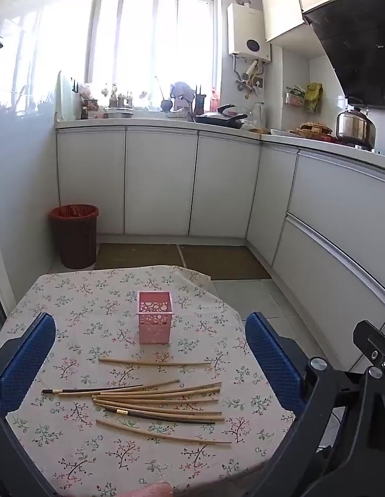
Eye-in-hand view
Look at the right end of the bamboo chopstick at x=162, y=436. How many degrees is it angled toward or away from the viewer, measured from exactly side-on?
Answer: 1 degree away
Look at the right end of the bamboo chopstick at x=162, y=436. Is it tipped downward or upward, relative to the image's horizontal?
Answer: down
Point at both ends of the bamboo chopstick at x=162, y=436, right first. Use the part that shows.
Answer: x=231, y=443 and x=95, y=420
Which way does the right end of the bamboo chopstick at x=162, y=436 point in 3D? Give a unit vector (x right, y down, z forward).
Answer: x=0.99, y=0.13, z=-0.01
